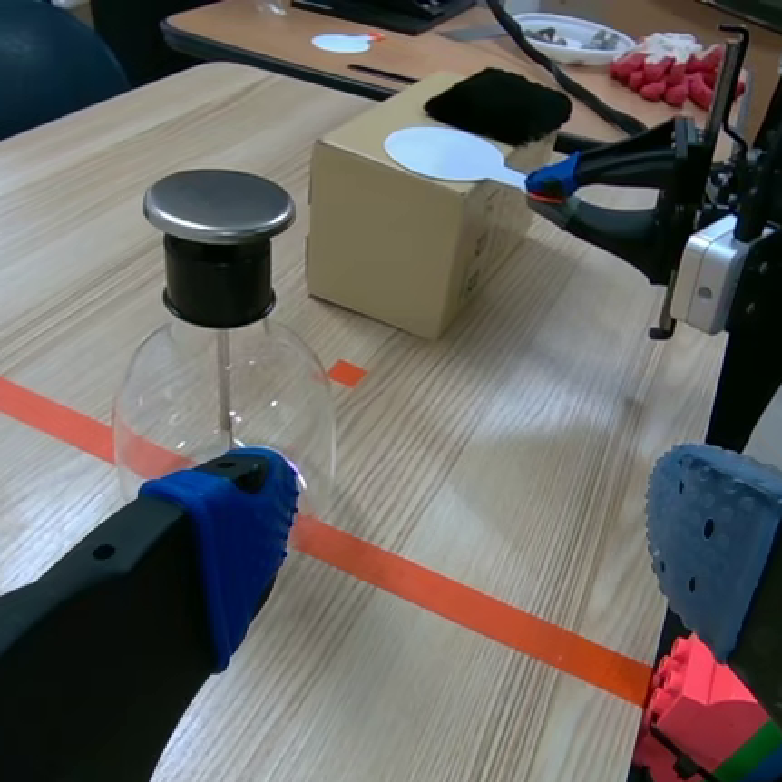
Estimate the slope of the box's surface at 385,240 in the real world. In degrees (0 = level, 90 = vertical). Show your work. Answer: Normal (right, down, forward): (-0.45, 0.55, -0.70)
Up: (0.09, -0.76, -0.64)
Result: 90°.
